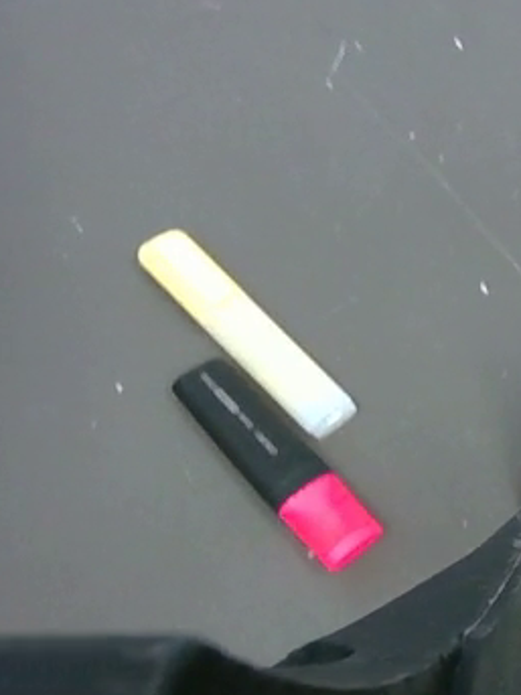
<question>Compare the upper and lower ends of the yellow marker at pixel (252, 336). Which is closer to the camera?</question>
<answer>Lower.</answer>
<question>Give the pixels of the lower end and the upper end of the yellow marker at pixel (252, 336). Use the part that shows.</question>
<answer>(340, 425) and (153, 236)</answer>
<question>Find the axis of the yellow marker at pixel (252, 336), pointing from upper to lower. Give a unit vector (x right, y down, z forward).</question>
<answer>(0.62, 0.68, -0.39)</answer>
